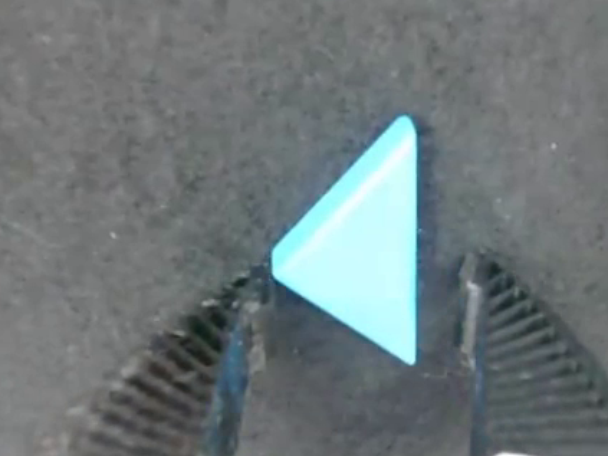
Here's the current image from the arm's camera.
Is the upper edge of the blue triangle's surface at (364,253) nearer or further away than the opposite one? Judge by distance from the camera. nearer
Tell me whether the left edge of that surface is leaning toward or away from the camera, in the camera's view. toward the camera
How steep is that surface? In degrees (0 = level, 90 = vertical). 4°
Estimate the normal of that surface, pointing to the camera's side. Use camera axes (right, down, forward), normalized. (0.08, 0.47, -0.88)
